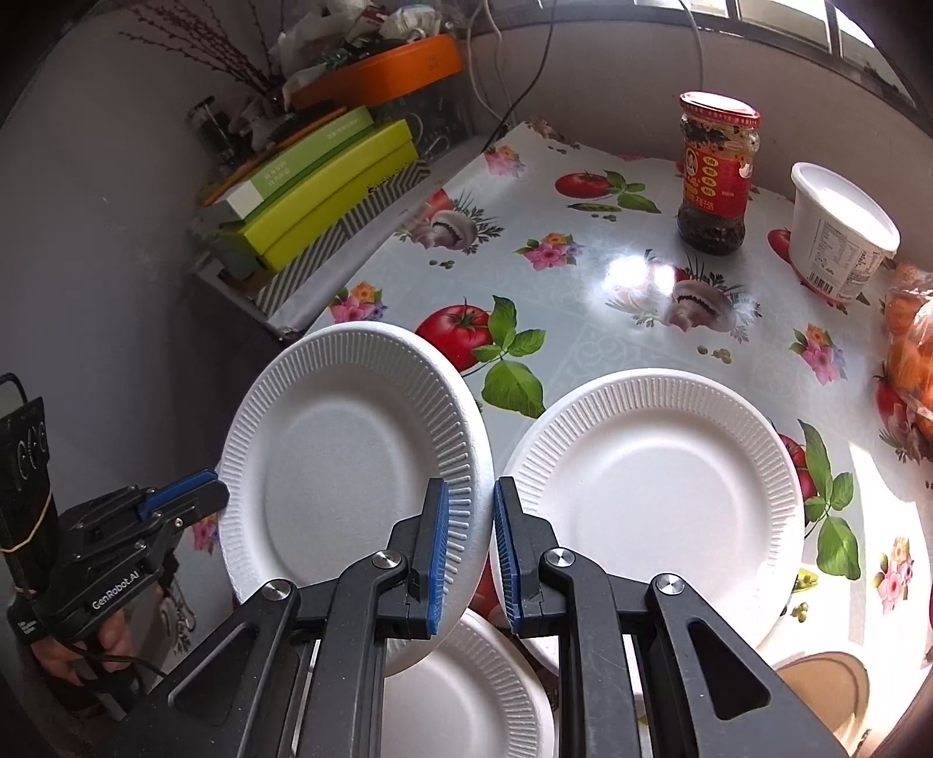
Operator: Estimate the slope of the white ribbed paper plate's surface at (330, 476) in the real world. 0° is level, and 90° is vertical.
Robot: 12 degrees
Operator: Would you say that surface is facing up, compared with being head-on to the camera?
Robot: yes
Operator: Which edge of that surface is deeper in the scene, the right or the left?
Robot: left
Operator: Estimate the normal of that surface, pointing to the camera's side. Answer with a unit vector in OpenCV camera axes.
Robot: x=-0.35, y=-0.35, z=-0.87
